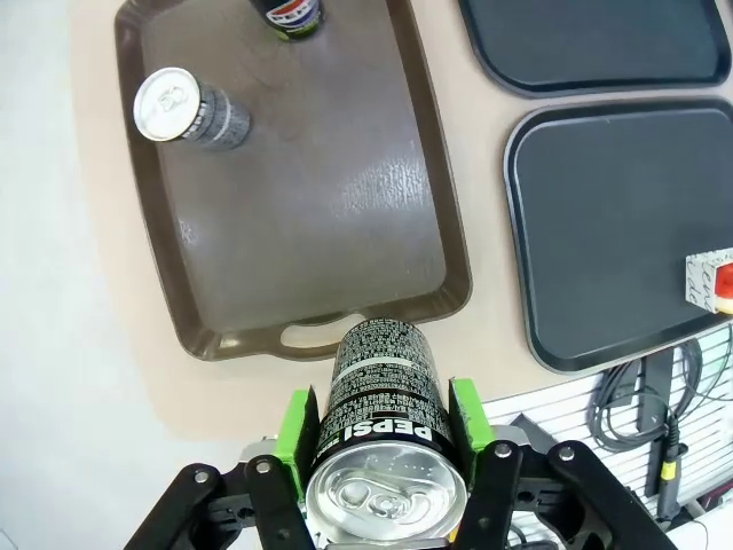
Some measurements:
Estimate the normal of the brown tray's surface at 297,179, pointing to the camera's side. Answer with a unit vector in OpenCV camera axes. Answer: [-0.05, 0.23, -0.97]
